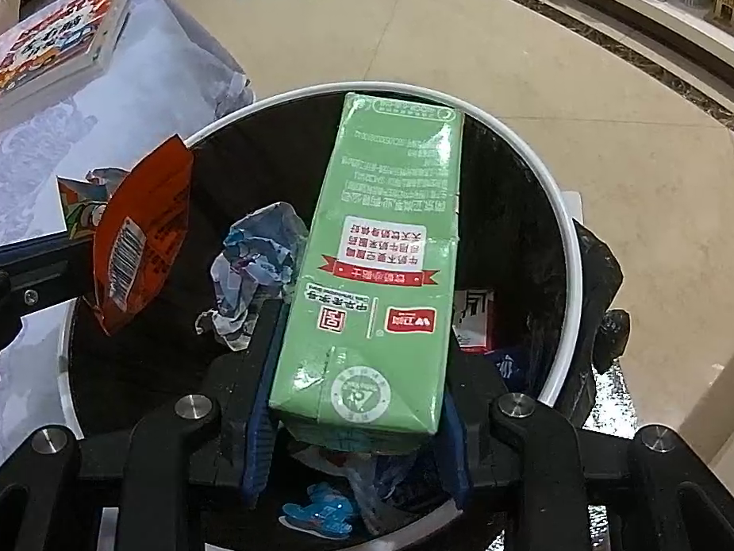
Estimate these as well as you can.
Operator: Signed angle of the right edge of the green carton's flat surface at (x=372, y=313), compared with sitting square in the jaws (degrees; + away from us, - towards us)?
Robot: -4
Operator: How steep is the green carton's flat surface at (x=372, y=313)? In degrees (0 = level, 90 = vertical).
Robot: 13 degrees
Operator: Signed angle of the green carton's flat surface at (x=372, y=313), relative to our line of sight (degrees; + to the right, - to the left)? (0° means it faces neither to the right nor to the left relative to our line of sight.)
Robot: -1
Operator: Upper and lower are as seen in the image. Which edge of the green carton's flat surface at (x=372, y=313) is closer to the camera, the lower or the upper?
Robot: the lower edge
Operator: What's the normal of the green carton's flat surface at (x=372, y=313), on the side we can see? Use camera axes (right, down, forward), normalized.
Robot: x=-0.03, y=-0.47, z=-0.88
